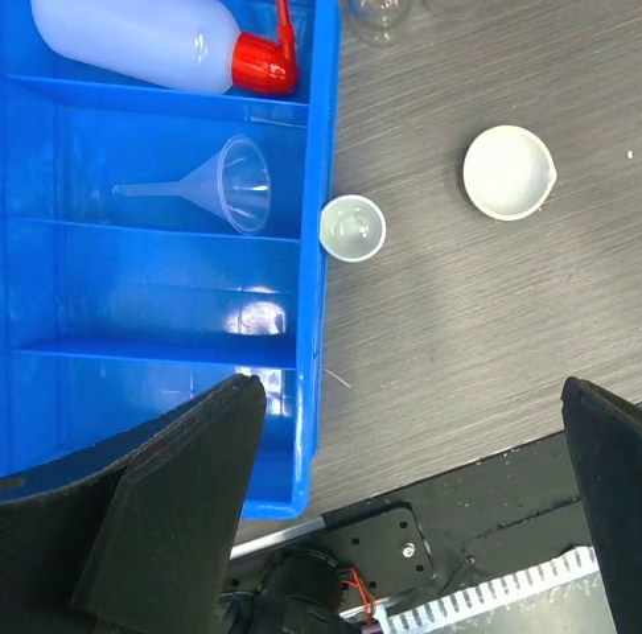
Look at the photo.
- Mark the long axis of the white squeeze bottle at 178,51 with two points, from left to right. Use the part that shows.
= 35,30 and 296,67
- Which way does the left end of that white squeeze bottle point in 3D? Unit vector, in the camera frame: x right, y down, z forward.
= x=-1.00, y=-0.07, z=0.04
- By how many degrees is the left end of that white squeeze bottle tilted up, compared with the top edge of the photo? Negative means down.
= 8
